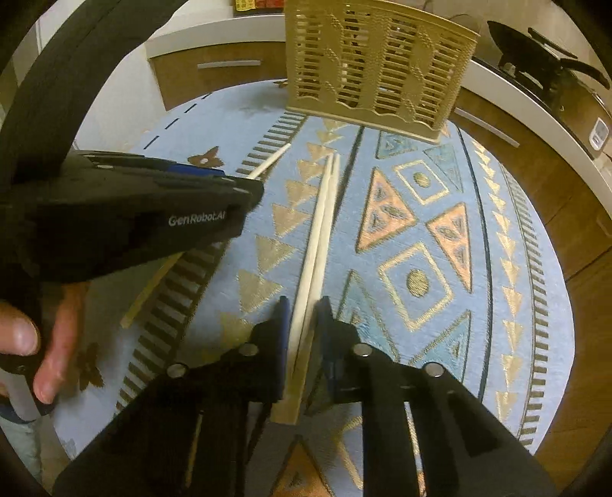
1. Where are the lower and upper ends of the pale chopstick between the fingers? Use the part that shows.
<288, 424> and <338, 154>
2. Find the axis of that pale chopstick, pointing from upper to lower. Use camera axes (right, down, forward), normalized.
(-0.18, 0.84, -0.51)
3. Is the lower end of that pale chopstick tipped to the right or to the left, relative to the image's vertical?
to the left
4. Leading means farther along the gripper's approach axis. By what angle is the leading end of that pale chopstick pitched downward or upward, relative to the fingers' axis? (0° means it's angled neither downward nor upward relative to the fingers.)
upward by 44°
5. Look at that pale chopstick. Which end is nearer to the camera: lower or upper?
the lower end
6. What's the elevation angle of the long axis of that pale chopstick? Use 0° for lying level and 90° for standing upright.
1°
